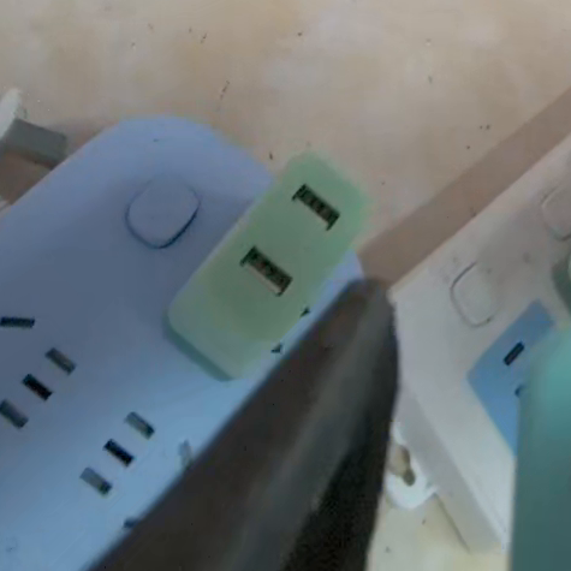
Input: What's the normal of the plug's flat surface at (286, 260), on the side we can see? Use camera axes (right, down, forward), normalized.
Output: [0.27, -0.17, -0.95]
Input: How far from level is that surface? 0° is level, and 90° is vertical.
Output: 5°
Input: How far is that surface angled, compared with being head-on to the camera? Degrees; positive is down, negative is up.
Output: -11
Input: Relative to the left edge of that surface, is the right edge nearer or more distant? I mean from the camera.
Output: More distant
